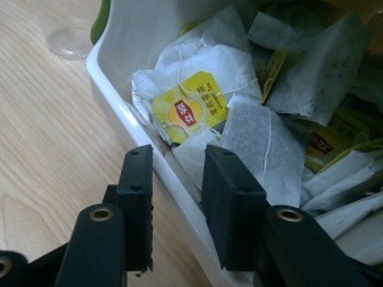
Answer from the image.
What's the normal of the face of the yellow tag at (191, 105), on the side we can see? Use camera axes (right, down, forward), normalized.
x=0.00, y=-0.07, z=-1.00
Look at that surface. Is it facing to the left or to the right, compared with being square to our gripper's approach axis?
to the left
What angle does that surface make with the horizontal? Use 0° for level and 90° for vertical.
35°
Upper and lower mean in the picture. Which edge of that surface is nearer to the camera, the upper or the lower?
the lower edge
